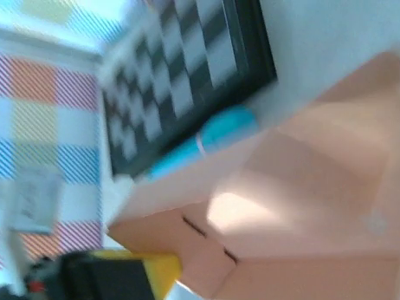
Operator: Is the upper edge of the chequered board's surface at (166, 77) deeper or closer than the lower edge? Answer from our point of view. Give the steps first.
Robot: Normal (right, down, forward): x=-0.80, y=-0.08, z=-0.59
Result: Deeper.
